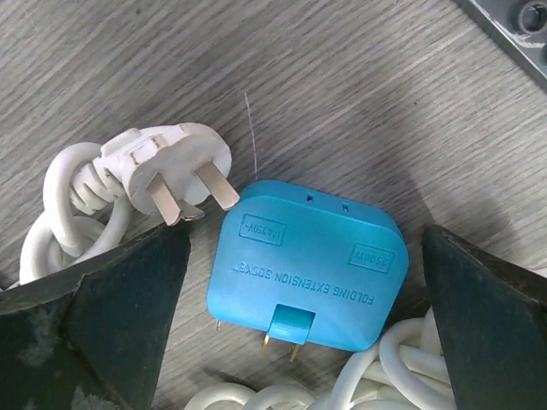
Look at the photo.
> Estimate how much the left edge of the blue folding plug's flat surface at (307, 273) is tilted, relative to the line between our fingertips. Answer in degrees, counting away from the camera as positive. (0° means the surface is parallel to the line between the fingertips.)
-1
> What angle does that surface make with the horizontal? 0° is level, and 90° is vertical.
4°.
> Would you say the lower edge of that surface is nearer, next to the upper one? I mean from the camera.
Nope.
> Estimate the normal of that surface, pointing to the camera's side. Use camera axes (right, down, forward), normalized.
x=-0.07, y=0.33, z=-0.94
